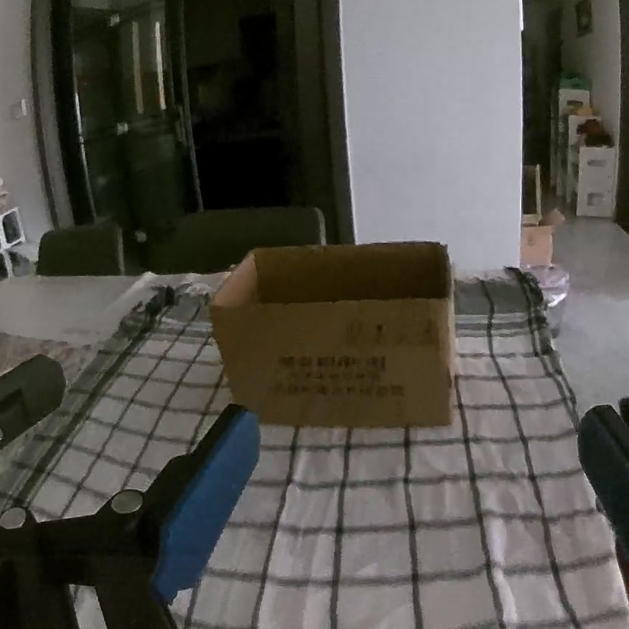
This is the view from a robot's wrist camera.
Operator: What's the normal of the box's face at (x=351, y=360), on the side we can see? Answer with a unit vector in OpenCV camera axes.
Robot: (-0.22, 0.51, -0.83)
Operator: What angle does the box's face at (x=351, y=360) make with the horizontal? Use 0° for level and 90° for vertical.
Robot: 88 degrees.
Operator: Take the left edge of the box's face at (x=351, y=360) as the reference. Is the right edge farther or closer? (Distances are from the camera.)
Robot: Closer.
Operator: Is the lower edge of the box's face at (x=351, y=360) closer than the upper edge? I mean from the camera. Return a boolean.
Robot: False
